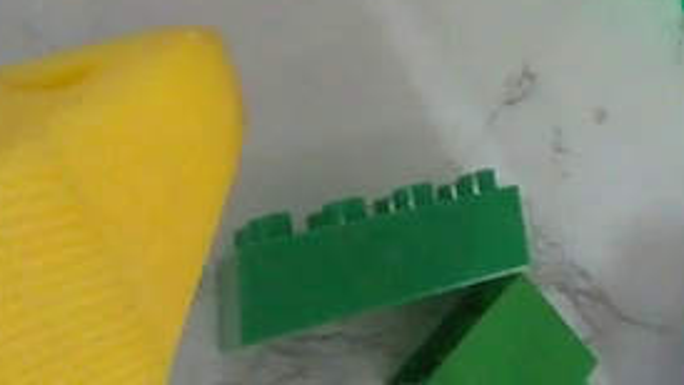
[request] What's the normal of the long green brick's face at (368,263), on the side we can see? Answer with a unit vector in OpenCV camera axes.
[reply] (0.21, -0.13, -0.97)
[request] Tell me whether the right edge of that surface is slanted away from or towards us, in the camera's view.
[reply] Away
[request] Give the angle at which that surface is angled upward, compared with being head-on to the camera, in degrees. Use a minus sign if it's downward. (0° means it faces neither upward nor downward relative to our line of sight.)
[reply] 5
